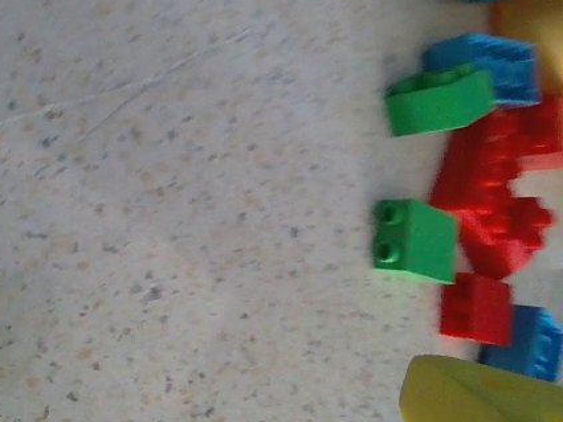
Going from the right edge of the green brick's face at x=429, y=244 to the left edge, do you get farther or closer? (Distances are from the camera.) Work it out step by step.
Normal (right, down, forward): (0.72, -0.04, -0.70)
Result: closer

